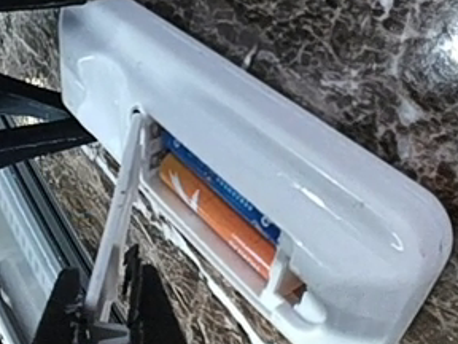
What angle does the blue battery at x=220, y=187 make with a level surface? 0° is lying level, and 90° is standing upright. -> 1°.
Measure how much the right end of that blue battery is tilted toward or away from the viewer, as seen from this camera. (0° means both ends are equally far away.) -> Toward the viewer by 29°.
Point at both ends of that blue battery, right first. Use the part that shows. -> x=280, y=239 and x=161, y=134
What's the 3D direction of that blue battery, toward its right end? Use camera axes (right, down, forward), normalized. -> [0.67, 0.57, -0.48]
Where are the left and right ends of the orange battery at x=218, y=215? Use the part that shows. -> x=161, y=161 and x=277, y=268
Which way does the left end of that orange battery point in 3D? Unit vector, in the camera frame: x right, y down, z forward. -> [-0.66, -0.56, 0.50]
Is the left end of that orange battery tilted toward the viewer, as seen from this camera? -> No.
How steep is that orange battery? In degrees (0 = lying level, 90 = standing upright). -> 1°.
